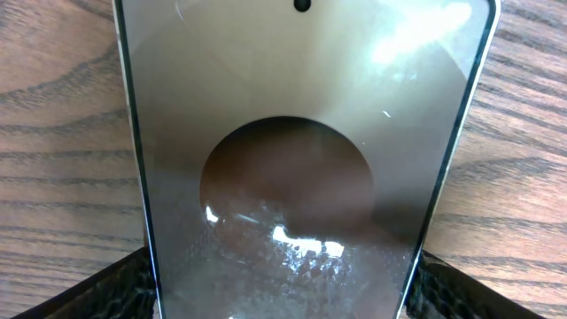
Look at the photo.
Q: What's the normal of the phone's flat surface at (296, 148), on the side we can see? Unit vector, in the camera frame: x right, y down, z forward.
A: [-0.02, 0.35, -0.94]
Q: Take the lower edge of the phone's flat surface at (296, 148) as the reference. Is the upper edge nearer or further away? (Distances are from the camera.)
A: Nearer.
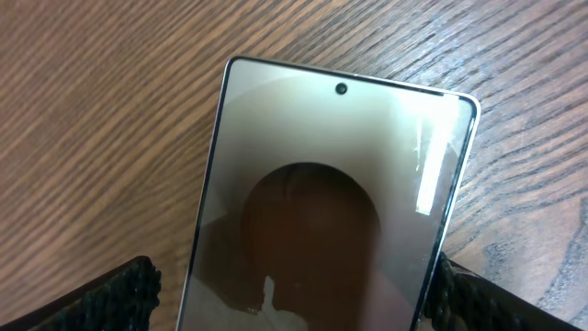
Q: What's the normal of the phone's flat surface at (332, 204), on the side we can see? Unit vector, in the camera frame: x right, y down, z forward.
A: [-0.21, 0.05, -0.98]
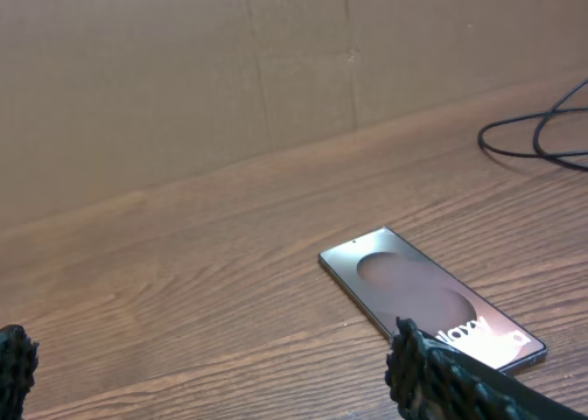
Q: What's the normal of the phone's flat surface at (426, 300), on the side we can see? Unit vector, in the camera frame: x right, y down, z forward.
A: [-0.15, -0.83, -0.54]
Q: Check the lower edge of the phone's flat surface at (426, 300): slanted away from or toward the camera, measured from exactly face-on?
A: Toward the camera.
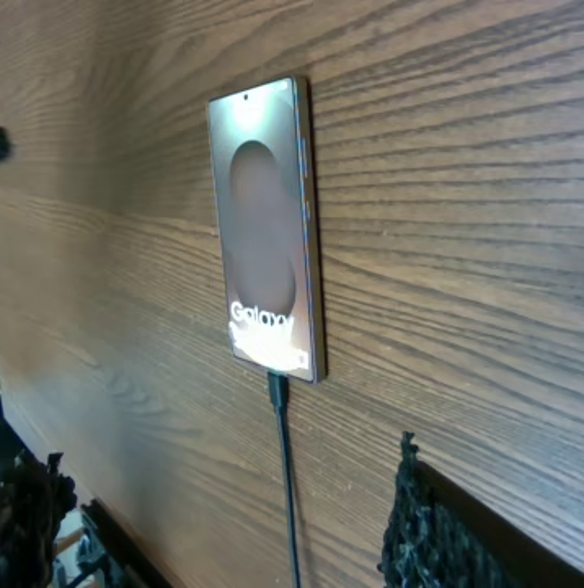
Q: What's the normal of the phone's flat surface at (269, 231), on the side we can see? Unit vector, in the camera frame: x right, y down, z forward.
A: [-0.72, 0.20, -0.66]
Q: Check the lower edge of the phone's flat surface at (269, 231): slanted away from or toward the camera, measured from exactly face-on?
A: Away from the camera.
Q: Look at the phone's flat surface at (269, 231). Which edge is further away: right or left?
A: The left edge.
